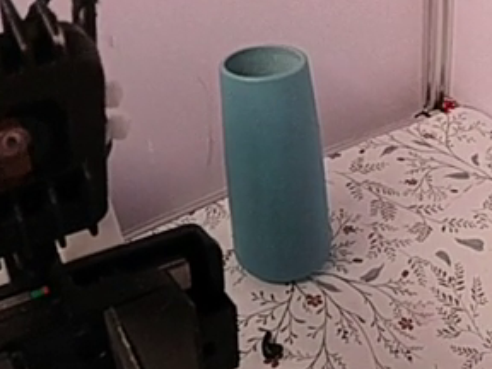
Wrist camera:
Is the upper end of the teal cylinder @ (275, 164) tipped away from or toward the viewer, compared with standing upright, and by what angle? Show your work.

Ends: upper (261, 46); lower (286, 282)
Axis, lower to upper (right, down, forward): x=-0.11, y=-0.84, z=-0.53
Up: x=-0.13, y=-0.80, z=-0.59
Result: away by 4°

